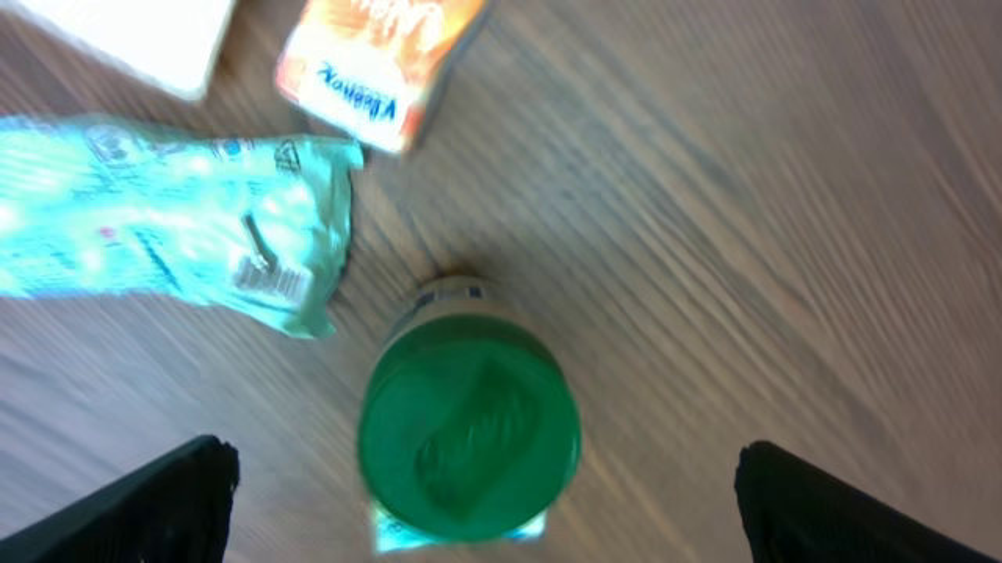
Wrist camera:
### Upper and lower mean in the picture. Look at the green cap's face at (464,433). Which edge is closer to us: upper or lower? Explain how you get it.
Normal (right, down, forward): x=0.08, y=0.11, z=-0.99
Result: Upper

